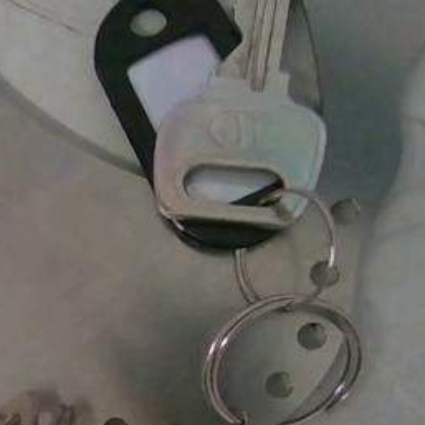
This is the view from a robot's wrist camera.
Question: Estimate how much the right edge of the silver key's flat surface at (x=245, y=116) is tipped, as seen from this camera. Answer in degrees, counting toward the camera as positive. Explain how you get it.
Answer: Normal (right, down, forward): x=0.03, y=-0.26, z=-0.97
Result: -4

